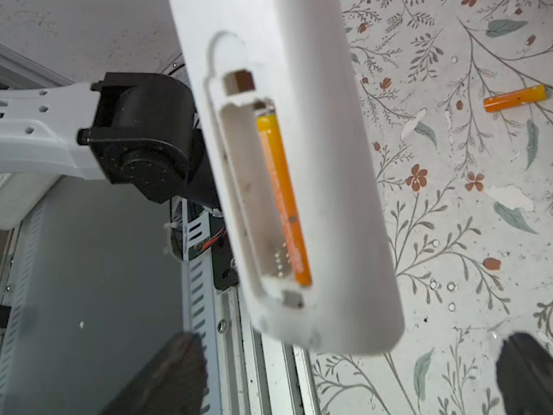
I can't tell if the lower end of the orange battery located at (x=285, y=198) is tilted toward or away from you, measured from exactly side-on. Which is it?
Away.
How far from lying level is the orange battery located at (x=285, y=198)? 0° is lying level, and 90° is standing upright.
40 deg.
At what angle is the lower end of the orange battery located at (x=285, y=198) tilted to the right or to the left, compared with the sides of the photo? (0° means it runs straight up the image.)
Right by 12 deg.
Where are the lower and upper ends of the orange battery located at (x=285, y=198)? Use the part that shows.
(x=304, y=287) and (x=266, y=113)
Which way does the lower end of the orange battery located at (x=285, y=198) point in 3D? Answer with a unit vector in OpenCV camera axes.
x=0.23, y=0.93, z=0.30
